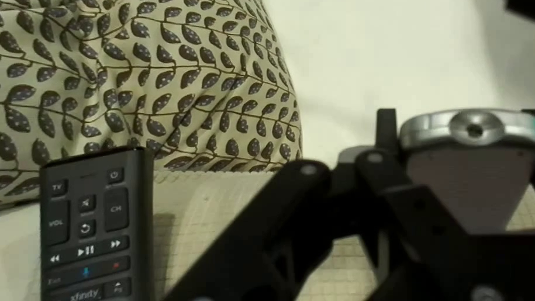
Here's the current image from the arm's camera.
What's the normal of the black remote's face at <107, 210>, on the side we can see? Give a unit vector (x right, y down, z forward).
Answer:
x=-0.09, y=-0.27, z=-0.96
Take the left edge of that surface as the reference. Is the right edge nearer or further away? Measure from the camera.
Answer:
Nearer
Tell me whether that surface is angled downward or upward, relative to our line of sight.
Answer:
Up
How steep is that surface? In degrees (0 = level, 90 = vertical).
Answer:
7°
